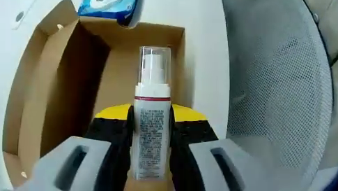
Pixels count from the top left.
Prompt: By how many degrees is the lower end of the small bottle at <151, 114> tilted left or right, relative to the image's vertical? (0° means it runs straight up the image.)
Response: 4° left

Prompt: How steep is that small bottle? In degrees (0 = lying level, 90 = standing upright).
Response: 8°

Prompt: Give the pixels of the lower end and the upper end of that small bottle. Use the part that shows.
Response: <147, 180> and <155, 47>

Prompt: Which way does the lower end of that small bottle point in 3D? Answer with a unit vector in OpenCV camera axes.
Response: x=-0.04, y=1.00, z=-0.01

